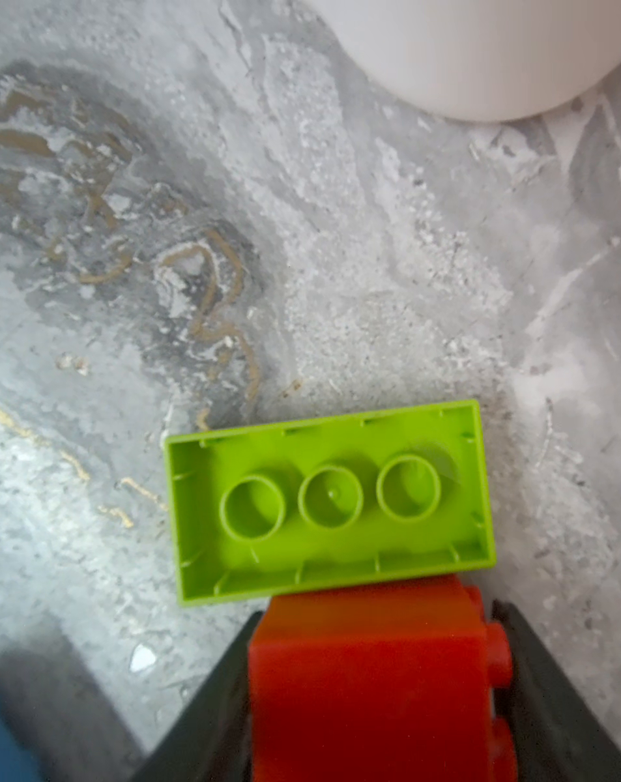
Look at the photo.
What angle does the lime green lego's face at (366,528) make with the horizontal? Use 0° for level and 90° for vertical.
2 degrees

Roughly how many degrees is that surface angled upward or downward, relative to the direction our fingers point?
30 degrees up

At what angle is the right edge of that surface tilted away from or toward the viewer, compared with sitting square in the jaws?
2 degrees toward

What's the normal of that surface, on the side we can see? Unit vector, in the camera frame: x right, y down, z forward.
x=-0.17, y=-0.03, z=-0.99

